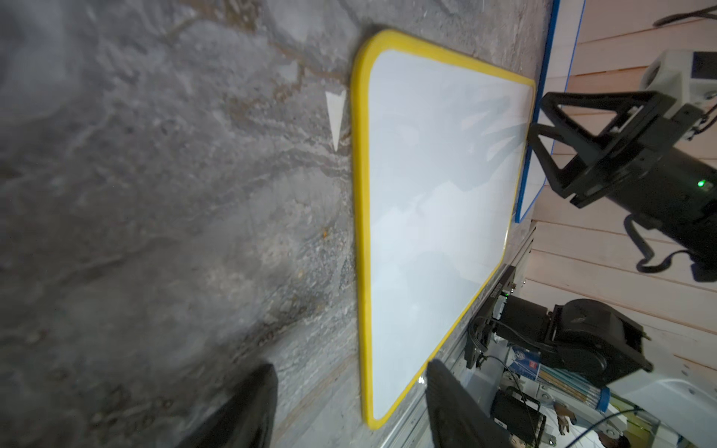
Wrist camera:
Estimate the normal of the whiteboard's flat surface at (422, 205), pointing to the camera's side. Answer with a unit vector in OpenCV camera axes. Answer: (0.74, 0.21, -0.63)
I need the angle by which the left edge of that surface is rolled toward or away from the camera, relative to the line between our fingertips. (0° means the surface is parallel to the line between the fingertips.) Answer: 47° toward
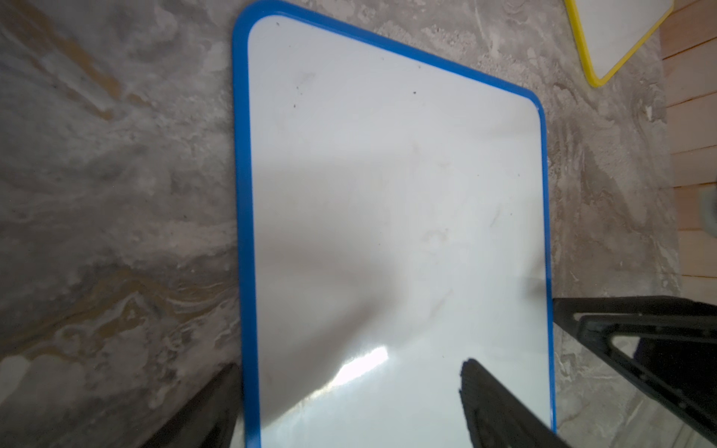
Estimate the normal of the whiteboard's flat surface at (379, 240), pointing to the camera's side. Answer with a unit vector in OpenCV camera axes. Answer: (0.47, -0.03, -0.88)
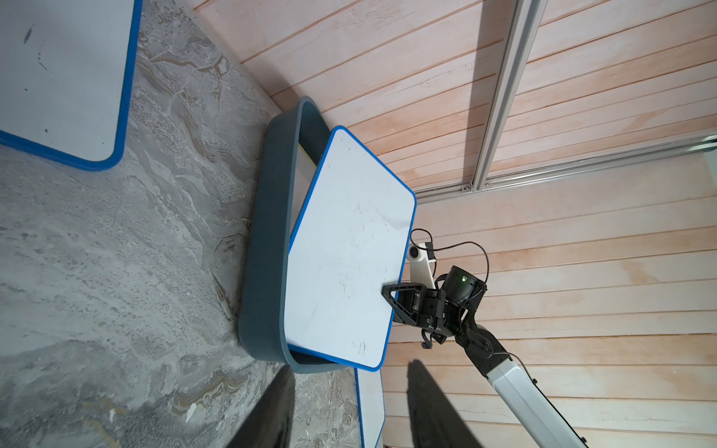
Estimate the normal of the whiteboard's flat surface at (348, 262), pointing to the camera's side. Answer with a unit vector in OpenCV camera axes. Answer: (0.69, -0.13, -0.71)
